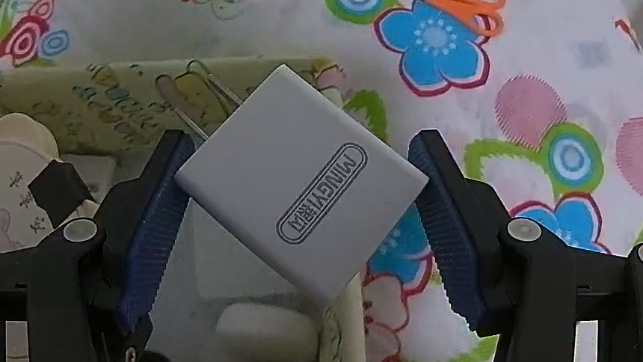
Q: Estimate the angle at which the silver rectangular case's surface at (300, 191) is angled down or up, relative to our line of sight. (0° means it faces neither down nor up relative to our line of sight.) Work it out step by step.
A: Normal (right, down, forward): x=0.04, y=-0.18, z=-0.98
Result: up by 9 degrees
